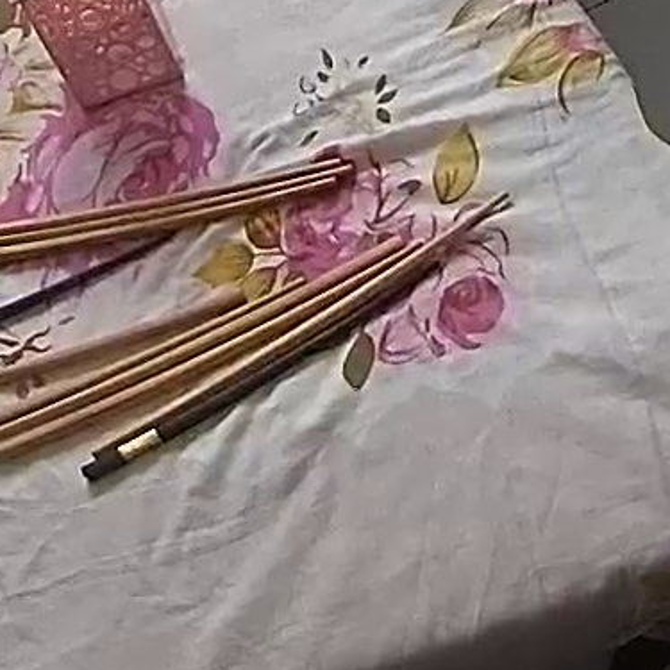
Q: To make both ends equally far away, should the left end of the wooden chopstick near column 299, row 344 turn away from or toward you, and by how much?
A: Turn it away from me by 4°
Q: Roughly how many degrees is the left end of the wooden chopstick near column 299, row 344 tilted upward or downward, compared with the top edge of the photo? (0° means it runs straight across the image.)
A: Down by 33°
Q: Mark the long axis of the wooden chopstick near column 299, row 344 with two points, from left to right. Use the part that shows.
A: column 81, row 471 and column 507, row 196
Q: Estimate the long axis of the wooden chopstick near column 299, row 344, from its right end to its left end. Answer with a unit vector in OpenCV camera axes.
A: (-0.80, 0.59, -0.10)
